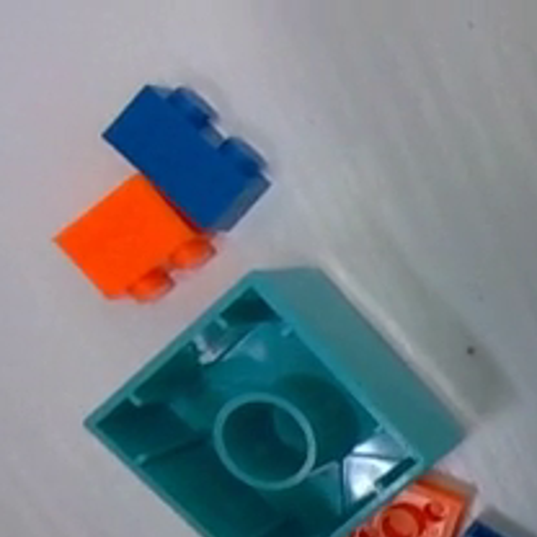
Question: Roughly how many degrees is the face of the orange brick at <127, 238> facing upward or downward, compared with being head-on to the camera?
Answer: Down by 3 degrees.

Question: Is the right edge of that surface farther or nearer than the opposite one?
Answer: Nearer.

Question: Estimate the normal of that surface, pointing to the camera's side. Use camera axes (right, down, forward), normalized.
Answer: (-0.38, 0.05, -0.92)

